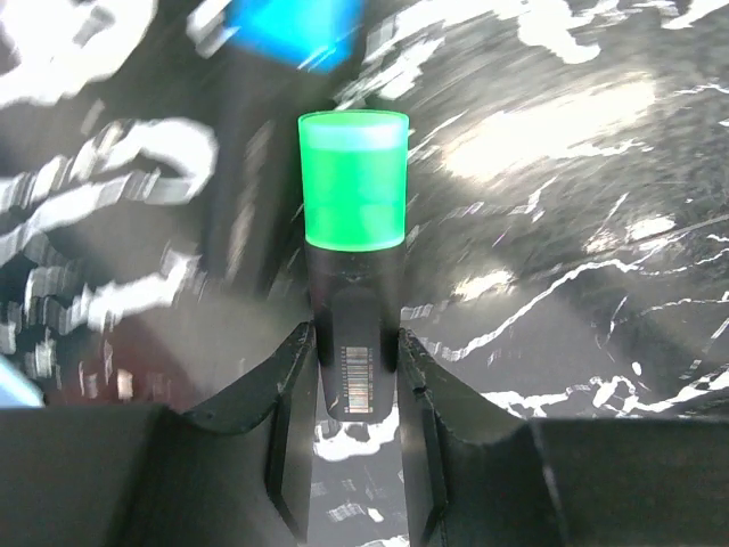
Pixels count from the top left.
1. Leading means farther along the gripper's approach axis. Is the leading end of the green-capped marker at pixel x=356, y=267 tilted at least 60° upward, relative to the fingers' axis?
Yes.
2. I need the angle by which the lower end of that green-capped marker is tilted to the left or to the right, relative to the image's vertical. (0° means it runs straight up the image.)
Right by 1°.
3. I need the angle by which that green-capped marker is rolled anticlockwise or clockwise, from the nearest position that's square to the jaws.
Anticlockwise by 1°.
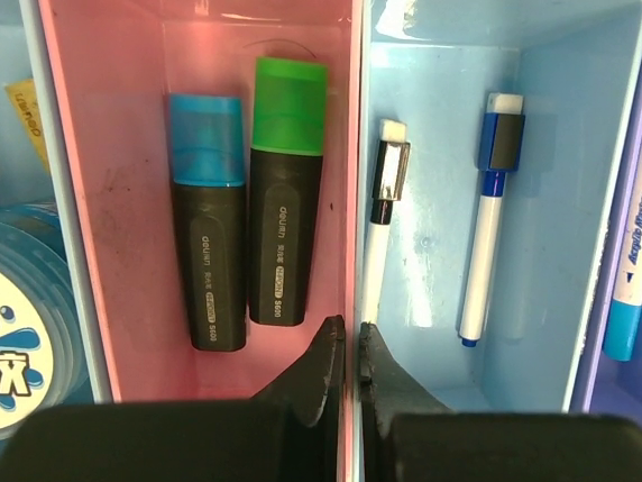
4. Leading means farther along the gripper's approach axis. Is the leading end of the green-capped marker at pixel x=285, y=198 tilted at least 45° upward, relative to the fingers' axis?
Yes.
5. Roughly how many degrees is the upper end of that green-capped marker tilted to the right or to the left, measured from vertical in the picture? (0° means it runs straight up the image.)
Right by 4°.
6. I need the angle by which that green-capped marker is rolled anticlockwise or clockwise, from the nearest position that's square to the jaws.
Clockwise by 7°.
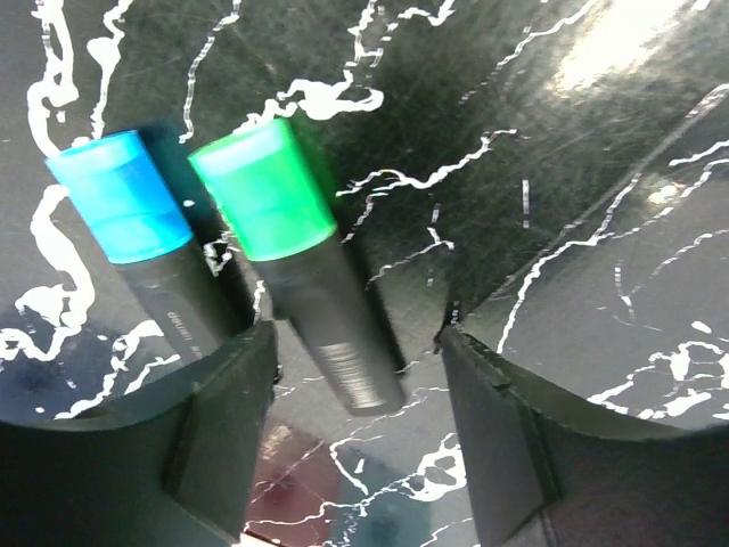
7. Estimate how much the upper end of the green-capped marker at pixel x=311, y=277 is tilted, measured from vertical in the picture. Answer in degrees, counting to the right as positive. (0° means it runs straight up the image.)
-28
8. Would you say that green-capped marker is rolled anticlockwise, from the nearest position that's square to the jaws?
Yes.
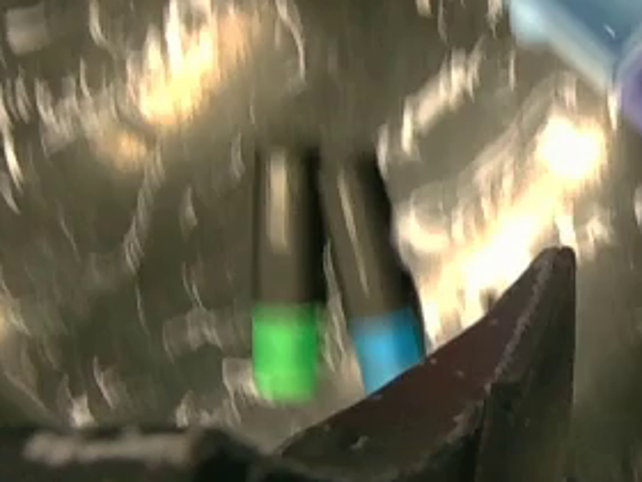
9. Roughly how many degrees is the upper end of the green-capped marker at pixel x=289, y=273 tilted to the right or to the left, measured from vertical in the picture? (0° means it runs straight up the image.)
0°.
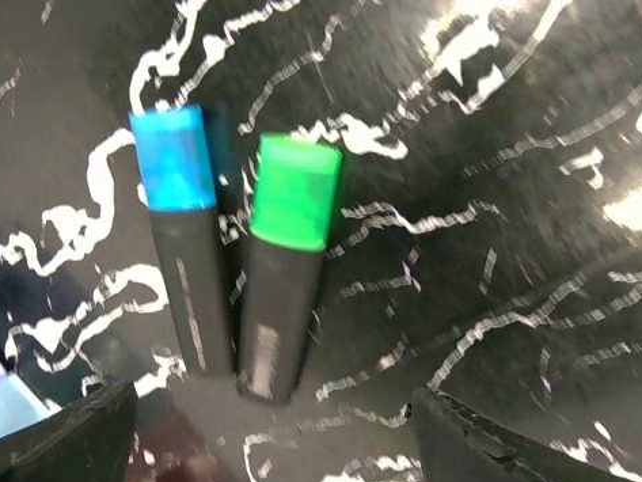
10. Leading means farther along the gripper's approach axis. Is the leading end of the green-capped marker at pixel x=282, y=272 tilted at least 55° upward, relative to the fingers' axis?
Yes.
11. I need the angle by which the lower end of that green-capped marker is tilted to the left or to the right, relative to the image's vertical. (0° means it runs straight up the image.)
Left by 10°.
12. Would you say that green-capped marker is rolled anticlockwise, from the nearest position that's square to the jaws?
No.
